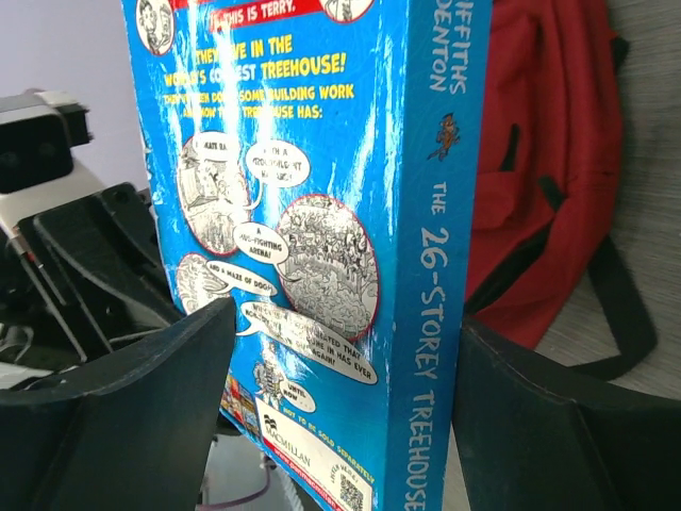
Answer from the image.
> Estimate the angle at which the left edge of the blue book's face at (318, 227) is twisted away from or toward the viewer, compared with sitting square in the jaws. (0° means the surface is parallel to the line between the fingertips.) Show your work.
Normal (right, down, forward): x=-0.68, y=0.23, z=-0.70
Line between the fingertips: x=1.00, y=0.01, z=0.00
Result: 43 degrees away from the viewer.
